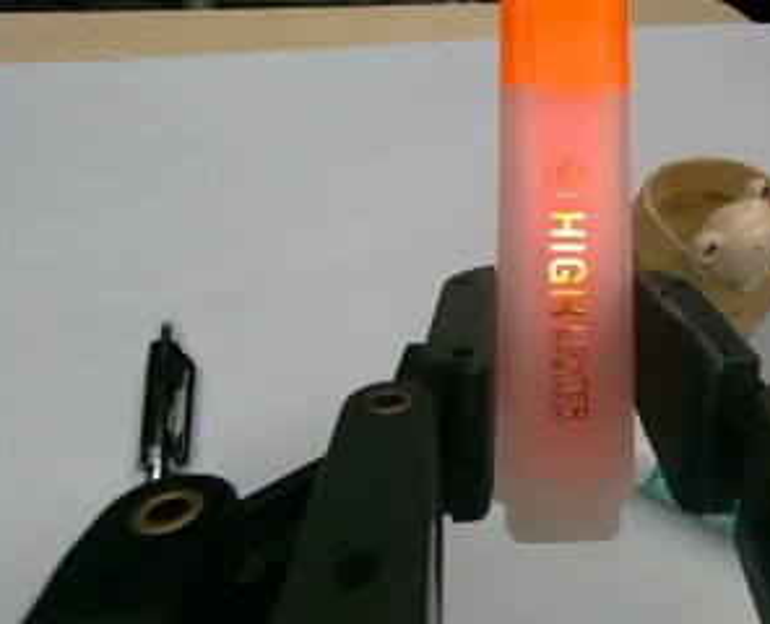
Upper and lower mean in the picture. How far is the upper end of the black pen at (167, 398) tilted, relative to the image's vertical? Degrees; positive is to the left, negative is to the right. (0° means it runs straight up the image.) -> -1
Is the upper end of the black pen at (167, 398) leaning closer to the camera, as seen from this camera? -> no
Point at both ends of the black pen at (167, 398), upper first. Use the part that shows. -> (169, 321) and (165, 478)
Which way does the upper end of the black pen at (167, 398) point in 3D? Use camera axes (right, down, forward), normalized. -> [-0.18, -0.79, 0.59]
